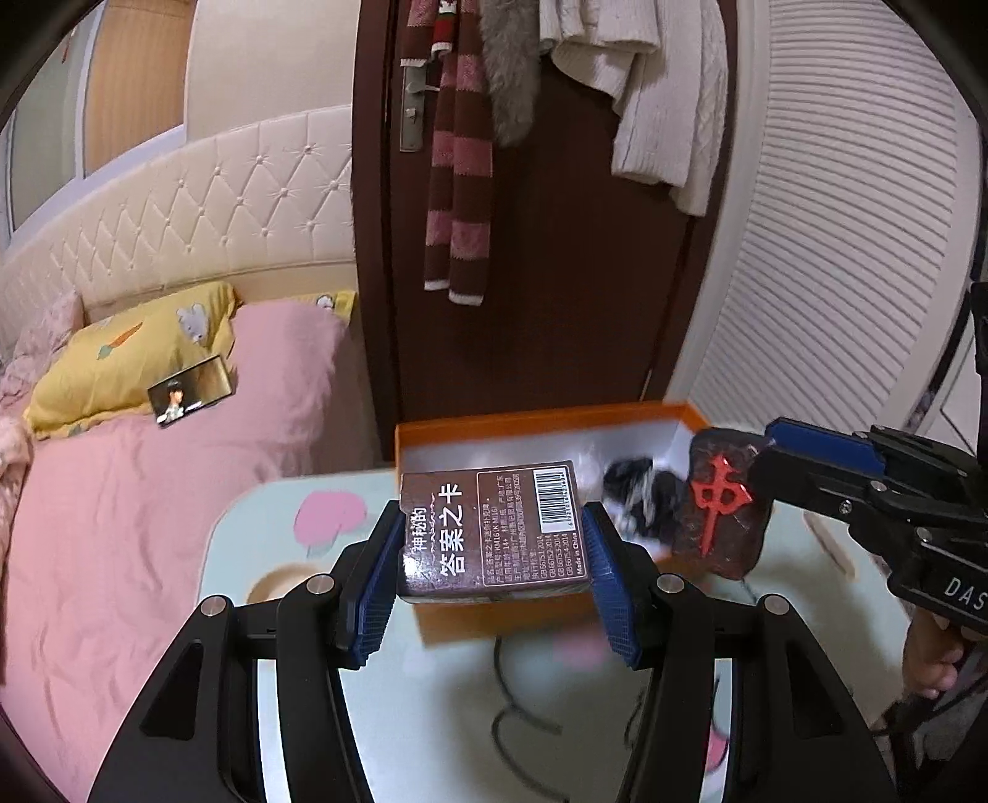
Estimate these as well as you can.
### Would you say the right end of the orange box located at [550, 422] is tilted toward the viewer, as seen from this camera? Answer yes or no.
No

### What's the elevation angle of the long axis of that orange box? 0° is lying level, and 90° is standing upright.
0 degrees

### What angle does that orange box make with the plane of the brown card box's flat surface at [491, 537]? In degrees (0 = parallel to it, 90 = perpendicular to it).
9 degrees

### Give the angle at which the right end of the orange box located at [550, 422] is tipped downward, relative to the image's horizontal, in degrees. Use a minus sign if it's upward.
-6

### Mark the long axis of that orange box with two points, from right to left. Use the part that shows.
[706, 405] and [391, 437]

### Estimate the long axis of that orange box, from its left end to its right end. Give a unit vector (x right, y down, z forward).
(0.97, -0.08, 0.23)

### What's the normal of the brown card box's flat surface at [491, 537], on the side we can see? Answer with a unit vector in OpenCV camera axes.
(-0.01, -0.59, -0.80)

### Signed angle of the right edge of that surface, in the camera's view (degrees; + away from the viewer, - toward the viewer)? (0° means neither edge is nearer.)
-1

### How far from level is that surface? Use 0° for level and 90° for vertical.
19 degrees

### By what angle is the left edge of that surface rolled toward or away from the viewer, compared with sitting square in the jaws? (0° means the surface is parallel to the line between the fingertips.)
2 degrees away from the viewer

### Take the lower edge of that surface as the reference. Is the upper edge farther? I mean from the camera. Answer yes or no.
Yes

